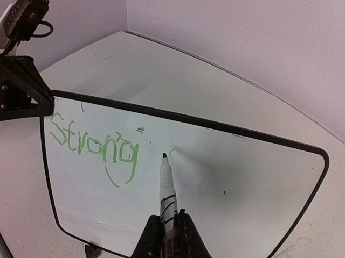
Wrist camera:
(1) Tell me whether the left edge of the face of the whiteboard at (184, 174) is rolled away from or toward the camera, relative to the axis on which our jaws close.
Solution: Away
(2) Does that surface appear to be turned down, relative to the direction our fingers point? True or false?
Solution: False
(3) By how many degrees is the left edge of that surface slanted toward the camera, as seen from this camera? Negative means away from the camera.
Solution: -5
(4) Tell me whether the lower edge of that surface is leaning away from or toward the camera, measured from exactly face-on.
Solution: Away
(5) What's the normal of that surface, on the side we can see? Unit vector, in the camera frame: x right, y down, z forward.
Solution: x=-0.14, y=0.29, z=-0.95
